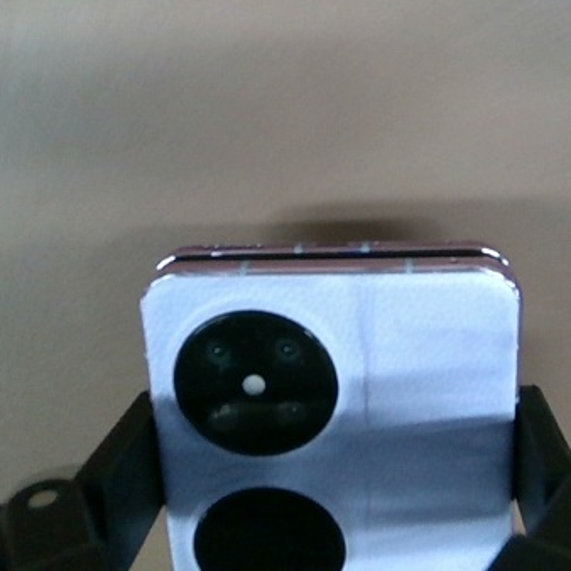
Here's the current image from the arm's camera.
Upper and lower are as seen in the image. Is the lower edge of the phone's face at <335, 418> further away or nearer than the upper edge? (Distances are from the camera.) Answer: further away
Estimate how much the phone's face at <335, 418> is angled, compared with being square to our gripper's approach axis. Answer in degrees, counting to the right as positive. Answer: 1
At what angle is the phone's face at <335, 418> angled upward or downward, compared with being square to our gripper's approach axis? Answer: down by 5°
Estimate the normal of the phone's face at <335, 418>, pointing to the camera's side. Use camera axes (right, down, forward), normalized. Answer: [-0.11, 0.38, -0.92]
